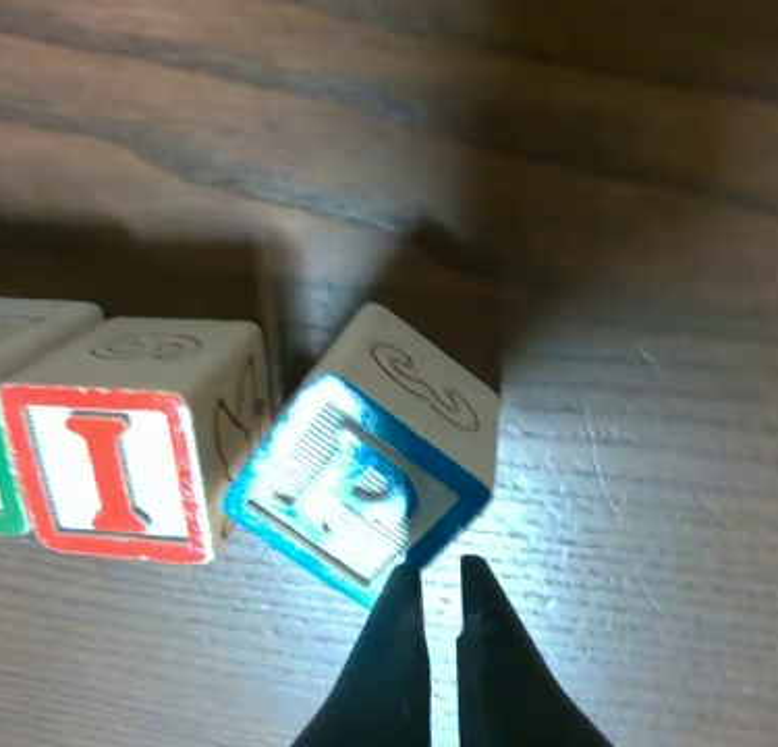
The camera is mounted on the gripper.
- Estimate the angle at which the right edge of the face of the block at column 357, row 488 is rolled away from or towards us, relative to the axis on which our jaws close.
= 5° towards us.
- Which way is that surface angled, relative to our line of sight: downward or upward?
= Downward.
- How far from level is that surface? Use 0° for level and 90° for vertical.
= 9°.
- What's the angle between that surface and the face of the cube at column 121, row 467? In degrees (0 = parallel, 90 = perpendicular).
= 9°.
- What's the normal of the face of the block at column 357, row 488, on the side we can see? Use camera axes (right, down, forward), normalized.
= x=-0.14, y=0.24, z=-0.96
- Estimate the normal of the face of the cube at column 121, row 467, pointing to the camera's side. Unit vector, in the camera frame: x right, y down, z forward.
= x=-0.17, y=0.38, z=-0.91
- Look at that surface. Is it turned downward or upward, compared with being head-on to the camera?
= Downward.
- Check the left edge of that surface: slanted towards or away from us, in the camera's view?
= Away from us.
